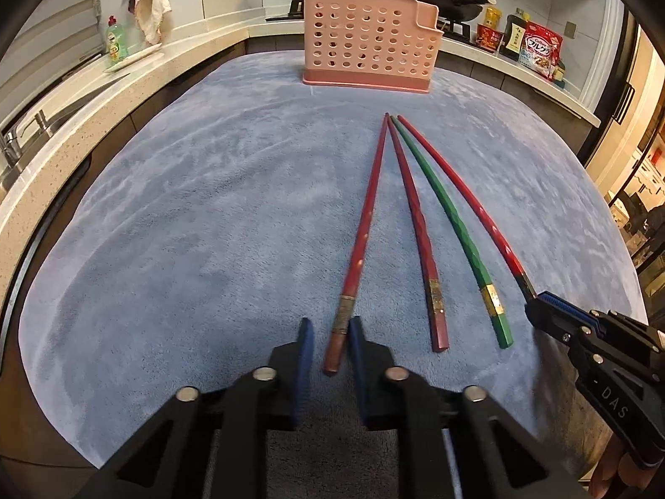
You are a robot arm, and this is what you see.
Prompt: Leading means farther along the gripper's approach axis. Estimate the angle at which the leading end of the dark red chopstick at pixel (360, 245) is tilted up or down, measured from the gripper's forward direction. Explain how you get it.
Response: Ends: upper (386, 114); lower (328, 376)
Axis, lower to upper (right, down, forward): [0.24, -0.80, 0.55]
Fingers: [-0.02, -0.23, 0.97]
Result: 42° up.

